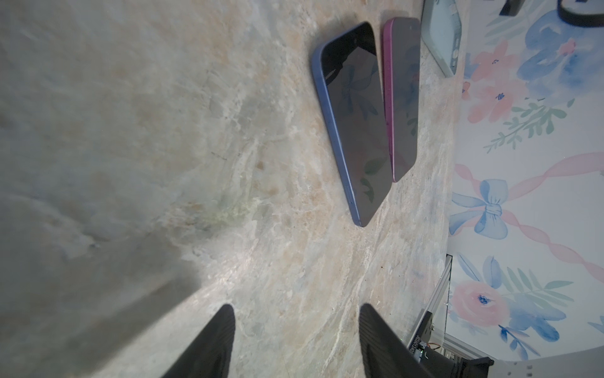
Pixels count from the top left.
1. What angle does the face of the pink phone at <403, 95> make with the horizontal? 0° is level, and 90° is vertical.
2 degrees
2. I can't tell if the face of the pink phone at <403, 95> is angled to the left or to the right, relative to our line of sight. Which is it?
right
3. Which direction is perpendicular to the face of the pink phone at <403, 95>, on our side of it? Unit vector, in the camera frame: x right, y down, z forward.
(0.69, 0.16, -0.70)
